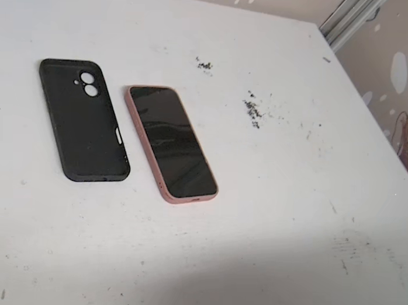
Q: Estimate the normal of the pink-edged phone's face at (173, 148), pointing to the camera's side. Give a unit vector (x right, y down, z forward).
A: x=0.54, y=-0.58, z=-0.61
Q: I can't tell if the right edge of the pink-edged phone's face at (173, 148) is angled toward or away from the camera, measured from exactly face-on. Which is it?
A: Away.
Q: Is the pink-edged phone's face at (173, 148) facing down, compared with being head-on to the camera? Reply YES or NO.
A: NO
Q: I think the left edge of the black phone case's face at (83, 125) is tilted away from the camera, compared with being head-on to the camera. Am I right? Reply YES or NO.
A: NO
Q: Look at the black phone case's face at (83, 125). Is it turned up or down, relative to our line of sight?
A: Up.
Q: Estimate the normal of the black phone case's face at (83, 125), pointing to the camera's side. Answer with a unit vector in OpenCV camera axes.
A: x=0.53, y=-0.59, z=-0.60
